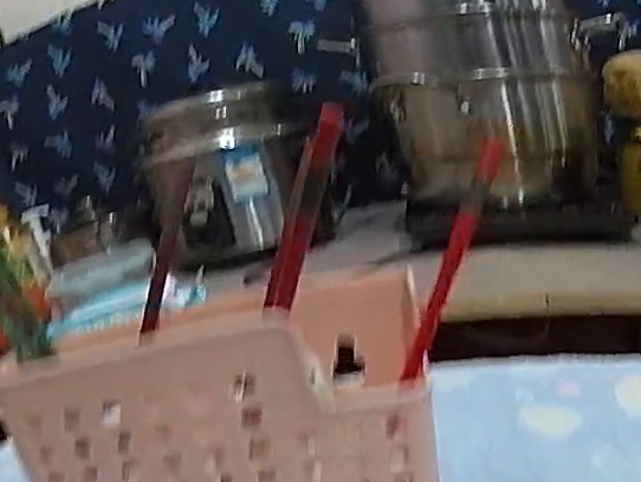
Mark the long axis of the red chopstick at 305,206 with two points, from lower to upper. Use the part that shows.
276,312 and 335,103
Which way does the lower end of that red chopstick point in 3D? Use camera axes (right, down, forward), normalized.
[-0.26, 0.87, 0.41]
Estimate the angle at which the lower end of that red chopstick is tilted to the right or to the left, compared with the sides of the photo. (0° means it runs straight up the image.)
To the left by 16°.
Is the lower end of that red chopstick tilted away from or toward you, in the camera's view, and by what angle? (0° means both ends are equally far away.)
Away from me by 23°.
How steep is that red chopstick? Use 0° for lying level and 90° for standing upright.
60°.
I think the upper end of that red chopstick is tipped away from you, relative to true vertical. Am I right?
No.
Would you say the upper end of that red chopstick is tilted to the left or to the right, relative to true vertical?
To the right.
